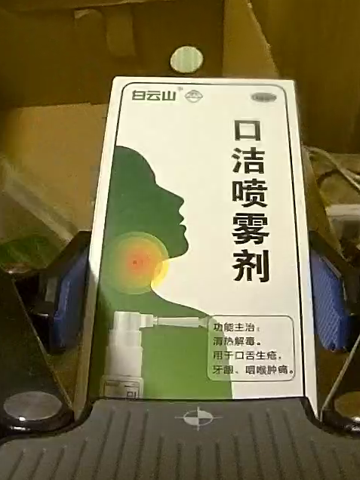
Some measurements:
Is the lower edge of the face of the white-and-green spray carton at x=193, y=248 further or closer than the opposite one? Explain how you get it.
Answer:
Normal (right, down, forward): [-0.03, -0.42, -0.90]
Result: closer
